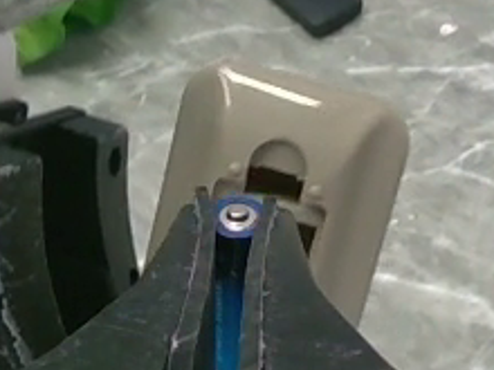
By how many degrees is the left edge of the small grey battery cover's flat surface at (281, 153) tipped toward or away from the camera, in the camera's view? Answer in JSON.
{"direction": "away", "degrees": 11}

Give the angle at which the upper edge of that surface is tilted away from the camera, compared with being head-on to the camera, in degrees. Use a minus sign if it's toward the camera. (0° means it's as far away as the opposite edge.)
-5

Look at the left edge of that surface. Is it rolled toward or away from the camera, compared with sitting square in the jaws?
away

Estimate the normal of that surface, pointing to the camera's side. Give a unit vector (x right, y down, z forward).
[-0.23, 0.11, -0.97]

